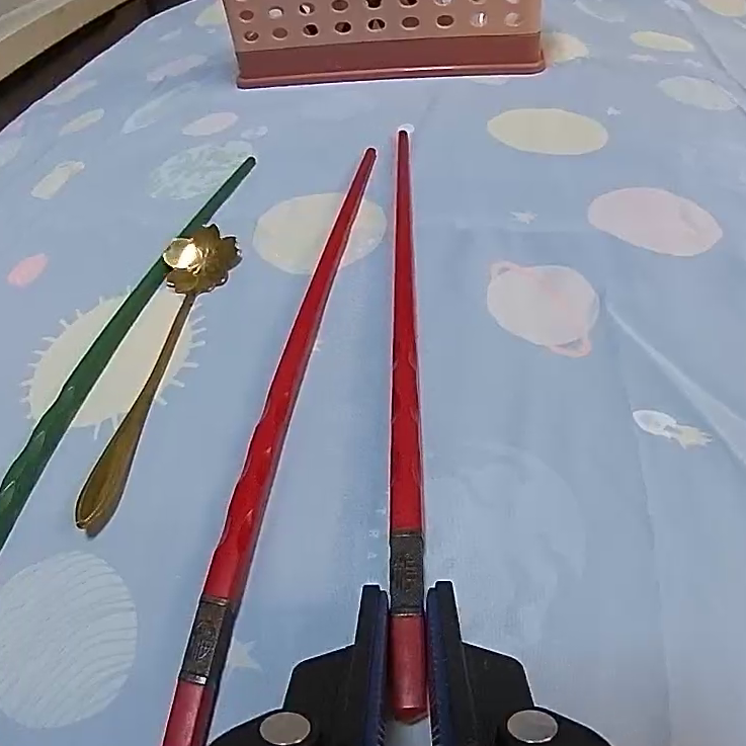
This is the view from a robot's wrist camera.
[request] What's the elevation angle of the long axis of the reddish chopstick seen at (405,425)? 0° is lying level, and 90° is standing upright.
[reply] 0 deg.
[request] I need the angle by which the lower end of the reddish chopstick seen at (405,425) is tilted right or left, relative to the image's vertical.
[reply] 1 deg right.
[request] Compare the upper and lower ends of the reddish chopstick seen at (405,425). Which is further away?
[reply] Upper.
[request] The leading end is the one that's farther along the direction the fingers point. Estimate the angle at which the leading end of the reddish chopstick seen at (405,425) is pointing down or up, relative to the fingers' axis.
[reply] 39 deg up.
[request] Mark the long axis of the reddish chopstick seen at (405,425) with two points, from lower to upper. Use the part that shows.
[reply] (408,722) and (402,130)
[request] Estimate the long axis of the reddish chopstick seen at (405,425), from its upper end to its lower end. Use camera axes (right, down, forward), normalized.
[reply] x=-0.02, y=0.73, z=-0.68
